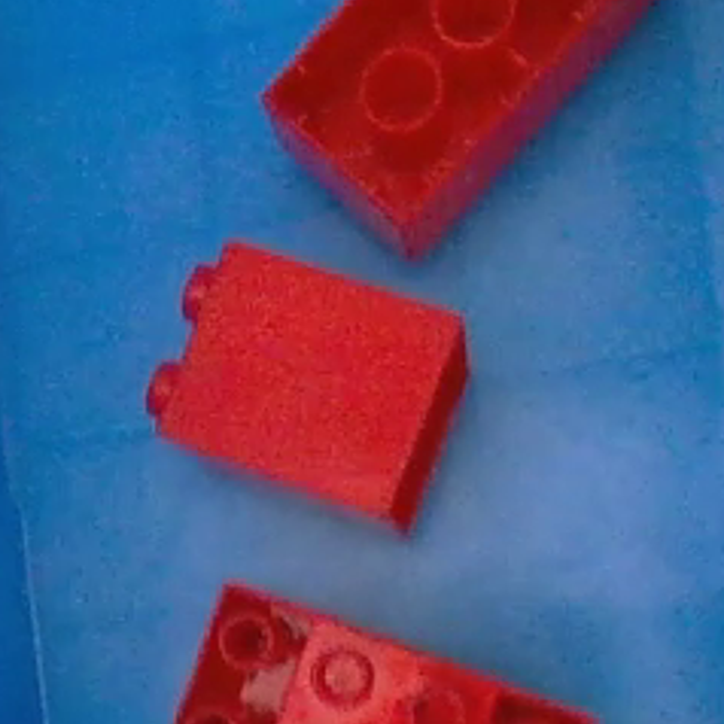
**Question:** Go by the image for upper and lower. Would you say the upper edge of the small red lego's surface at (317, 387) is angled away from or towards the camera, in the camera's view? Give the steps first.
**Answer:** Normal (right, down, forward): (-0.13, -0.23, -0.96)
Result: away from the camera

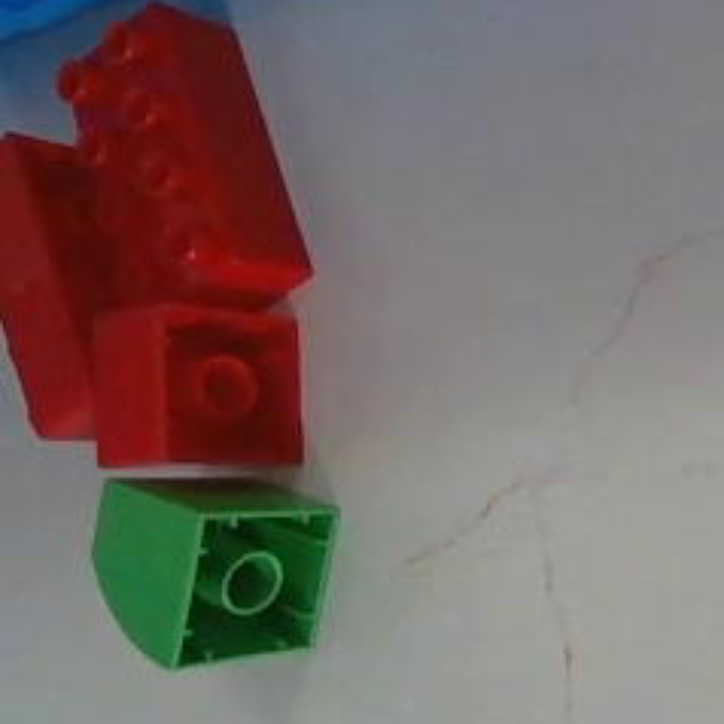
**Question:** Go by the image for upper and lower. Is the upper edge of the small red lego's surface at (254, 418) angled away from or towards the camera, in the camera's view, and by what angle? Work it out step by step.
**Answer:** Normal (right, down, forward): (0.66, -0.19, -0.73)
Result: 12° away from the camera

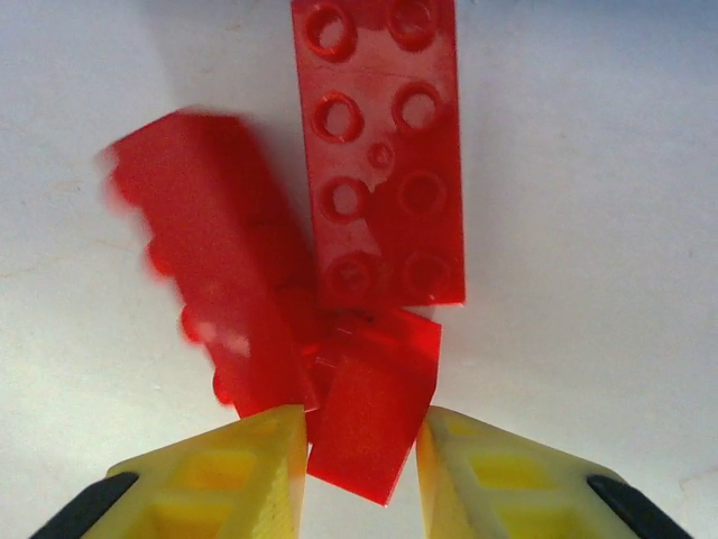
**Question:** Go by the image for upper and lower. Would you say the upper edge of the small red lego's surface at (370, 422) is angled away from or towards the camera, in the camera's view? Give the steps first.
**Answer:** Normal (right, down, forward): (-0.16, 0.17, -0.97)
Result: towards the camera

